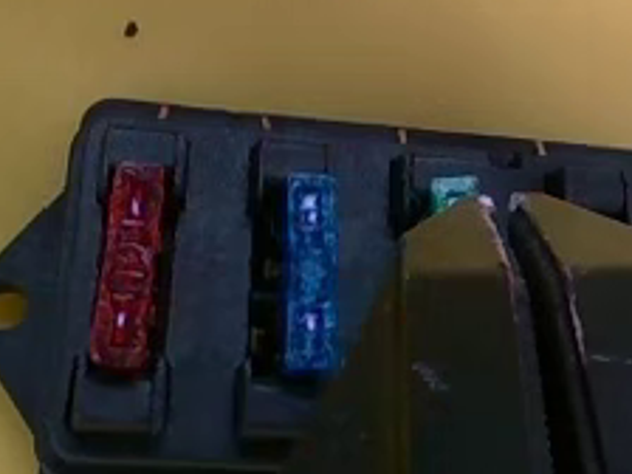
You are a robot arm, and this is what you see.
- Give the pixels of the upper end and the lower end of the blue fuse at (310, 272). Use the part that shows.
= (310, 173) and (310, 374)
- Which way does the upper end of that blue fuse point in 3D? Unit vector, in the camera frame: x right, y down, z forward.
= (0.00, -0.95, 0.31)
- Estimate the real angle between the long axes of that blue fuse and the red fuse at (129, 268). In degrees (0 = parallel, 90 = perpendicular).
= 5 deg
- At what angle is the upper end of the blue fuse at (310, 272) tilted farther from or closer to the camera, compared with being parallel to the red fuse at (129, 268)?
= 3 deg farther
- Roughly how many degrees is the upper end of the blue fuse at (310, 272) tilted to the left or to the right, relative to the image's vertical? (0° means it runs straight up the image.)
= 0 deg
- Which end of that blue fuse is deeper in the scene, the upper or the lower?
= upper
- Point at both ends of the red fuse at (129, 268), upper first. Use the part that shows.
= (143, 164) and (114, 375)
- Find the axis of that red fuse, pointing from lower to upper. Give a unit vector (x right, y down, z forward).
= (0.07, -0.96, 0.26)
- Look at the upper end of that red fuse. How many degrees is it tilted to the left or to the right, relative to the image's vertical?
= 8 deg right
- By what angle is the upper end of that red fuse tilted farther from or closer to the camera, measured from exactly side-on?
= 13 deg farther
